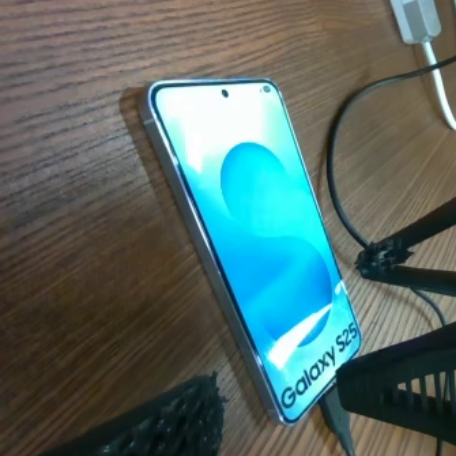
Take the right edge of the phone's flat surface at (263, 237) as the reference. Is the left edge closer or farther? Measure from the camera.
Closer
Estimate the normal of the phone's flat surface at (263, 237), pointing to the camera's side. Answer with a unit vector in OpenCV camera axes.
[0.65, -0.15, -0.75]
